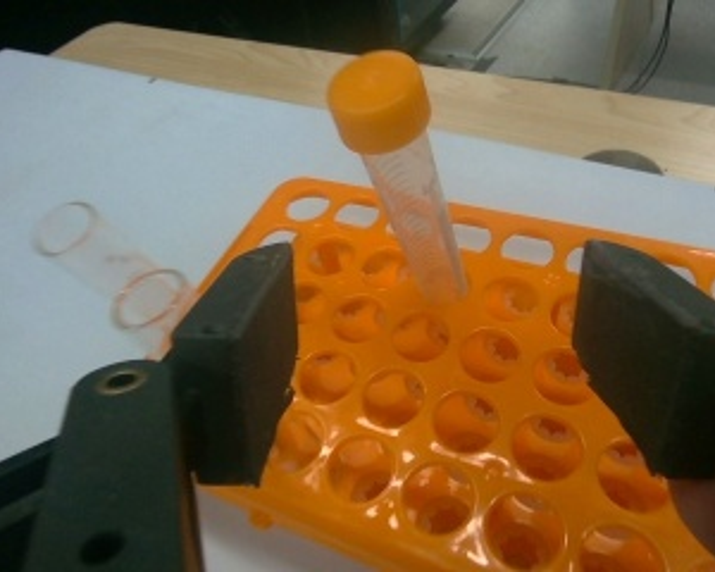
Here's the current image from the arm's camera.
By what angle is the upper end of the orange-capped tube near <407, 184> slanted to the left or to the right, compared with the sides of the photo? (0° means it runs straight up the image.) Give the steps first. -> Ends: upper <362, 55>; lower <448, 302>
Result: 19 deg left.
